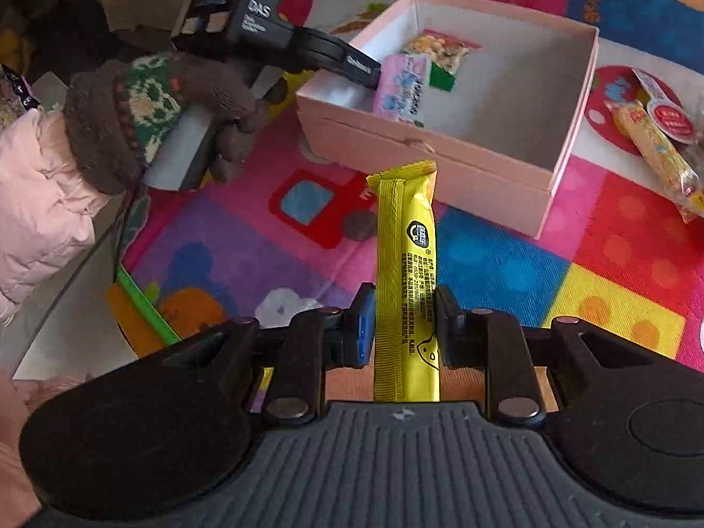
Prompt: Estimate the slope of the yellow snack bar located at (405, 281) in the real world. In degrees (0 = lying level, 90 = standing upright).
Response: 7 degrees

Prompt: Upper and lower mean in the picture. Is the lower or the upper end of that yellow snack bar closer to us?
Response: The lower end

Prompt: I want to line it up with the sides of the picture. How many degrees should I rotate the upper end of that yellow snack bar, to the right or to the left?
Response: Turn it to the right by 1 degree

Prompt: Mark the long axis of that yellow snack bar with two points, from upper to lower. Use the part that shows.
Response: (403, 160) and (407, 402)

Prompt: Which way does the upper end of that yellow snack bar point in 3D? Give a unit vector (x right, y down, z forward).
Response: (0.03, -0.95, 0.30)

